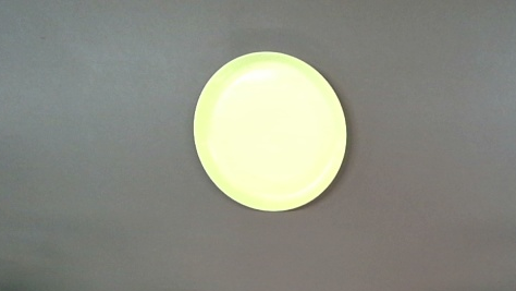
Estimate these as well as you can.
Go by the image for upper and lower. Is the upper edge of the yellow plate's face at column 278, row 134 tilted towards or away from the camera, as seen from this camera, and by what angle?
Towards by 2°
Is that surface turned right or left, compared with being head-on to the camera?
Left
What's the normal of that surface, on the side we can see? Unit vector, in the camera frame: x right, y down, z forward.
x=-0.21, y=0.06, z=-0.97
